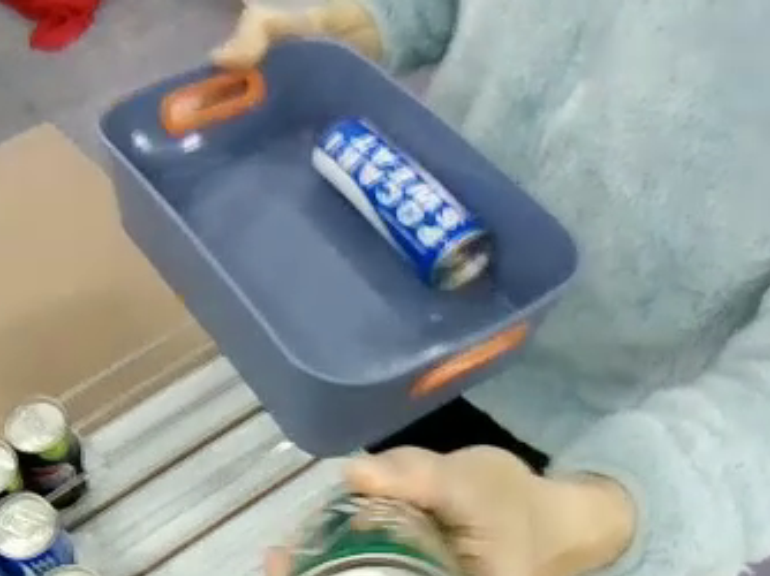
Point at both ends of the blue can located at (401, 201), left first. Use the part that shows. (324, 129) and (477, 276)
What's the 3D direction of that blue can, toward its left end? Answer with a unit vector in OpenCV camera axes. [-0.61, -0.67, 0.43]
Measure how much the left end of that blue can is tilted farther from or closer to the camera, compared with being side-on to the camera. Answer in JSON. {"direction": "farther", "degrees": 29}
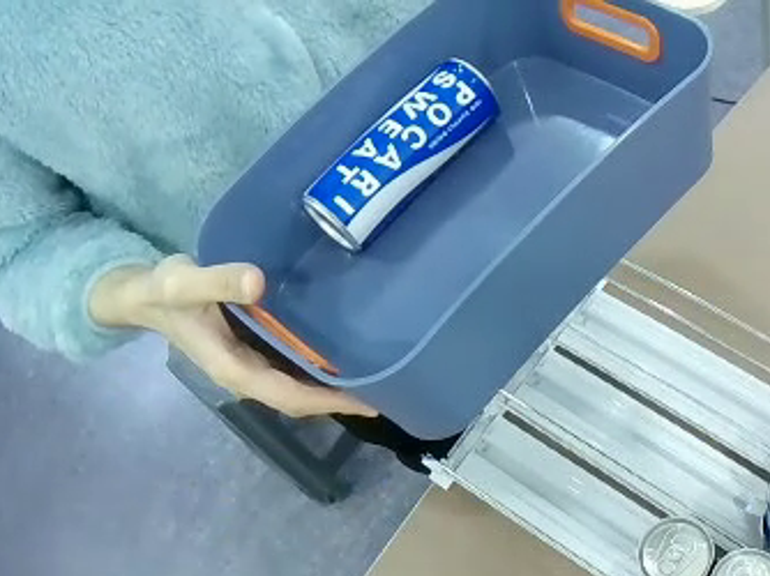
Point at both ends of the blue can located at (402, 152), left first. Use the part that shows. (324, 229) and (484, 78)
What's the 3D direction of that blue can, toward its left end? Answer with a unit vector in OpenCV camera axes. [-0.68, 0.72, -0.14]
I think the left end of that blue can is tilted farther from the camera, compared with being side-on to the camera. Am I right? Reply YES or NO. NO
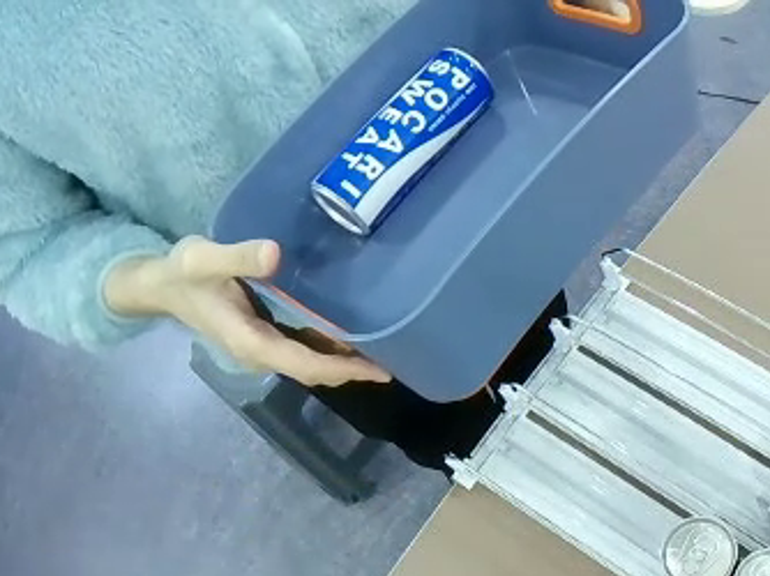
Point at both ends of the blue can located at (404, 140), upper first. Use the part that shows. (481, 66) and (331, 217)
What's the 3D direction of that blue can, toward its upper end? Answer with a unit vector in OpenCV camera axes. [0.63, -0.75, 0.21]
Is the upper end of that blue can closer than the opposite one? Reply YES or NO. NO
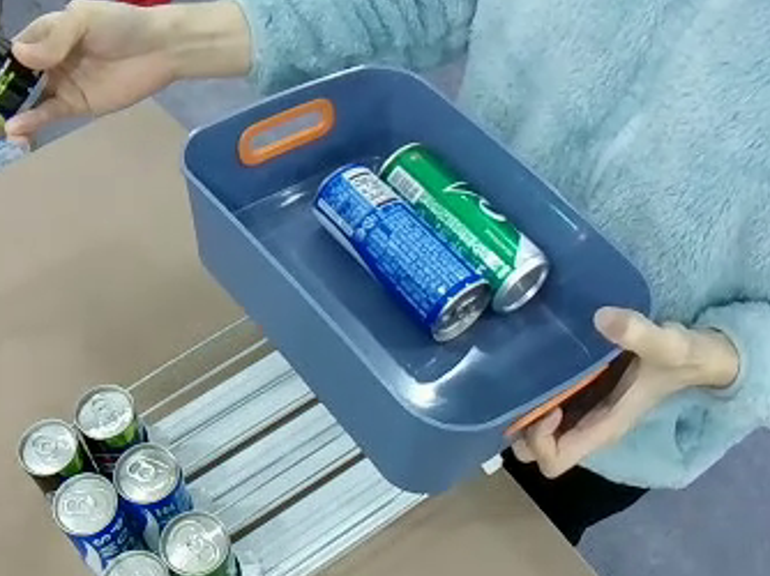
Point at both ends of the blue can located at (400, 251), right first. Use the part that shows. (472, 324) and (326, 180)
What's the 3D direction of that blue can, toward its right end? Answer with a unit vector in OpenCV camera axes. [0.63, 0.65, -0.43]
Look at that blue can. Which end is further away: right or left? Left
